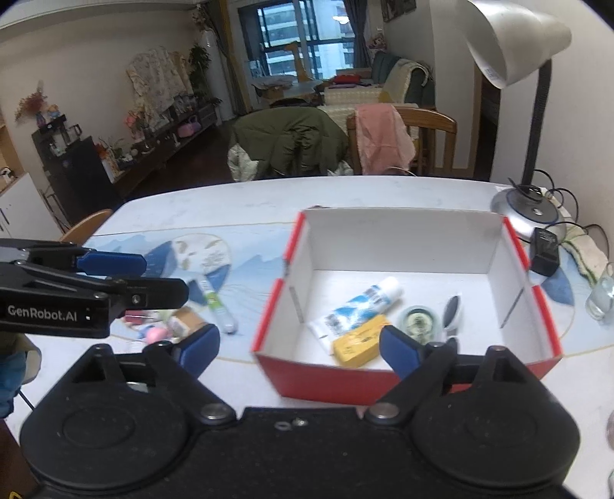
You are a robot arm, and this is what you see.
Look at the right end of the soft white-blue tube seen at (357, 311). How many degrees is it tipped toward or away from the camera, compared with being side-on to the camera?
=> 7° away from the camera
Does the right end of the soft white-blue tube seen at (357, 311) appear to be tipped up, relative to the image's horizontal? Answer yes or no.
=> Yes
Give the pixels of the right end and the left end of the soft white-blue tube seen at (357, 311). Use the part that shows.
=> (399, 283) and (314, 337)
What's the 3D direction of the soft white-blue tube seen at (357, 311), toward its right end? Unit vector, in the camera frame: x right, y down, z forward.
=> [0.85, -0.51, 0.09]
